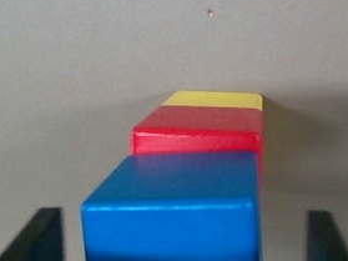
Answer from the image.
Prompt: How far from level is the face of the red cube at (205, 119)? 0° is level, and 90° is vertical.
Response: 88°

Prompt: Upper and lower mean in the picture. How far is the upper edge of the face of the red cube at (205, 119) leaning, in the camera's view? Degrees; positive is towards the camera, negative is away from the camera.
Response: -79

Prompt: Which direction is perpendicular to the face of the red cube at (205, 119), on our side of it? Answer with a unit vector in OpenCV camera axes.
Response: [0.00, -0.98, -0.21]

